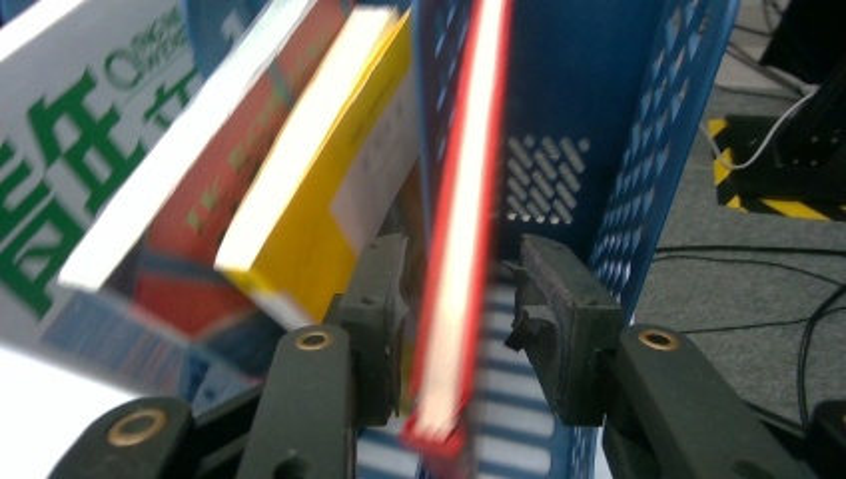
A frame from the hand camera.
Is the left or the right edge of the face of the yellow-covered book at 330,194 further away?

the right edge

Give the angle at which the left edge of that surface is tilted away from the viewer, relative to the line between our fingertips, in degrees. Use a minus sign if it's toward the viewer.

-66

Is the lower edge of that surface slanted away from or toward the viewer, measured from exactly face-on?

away from the viewer

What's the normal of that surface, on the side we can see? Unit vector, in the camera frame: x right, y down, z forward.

x=0.92, y=0.18, z=-0.35

